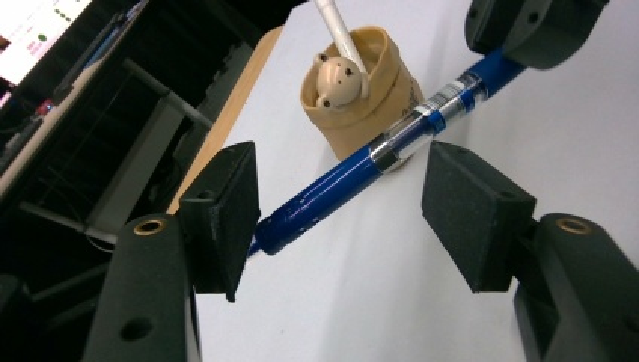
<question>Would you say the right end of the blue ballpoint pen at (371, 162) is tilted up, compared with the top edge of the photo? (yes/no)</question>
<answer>Yes</answer>
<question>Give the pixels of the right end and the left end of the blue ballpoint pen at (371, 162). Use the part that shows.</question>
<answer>(517, 57) and (246, 252)</answer>
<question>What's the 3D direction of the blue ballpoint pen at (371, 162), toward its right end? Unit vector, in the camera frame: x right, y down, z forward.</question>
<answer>x=0.81, y=-0.58, z=-0.05</answer>
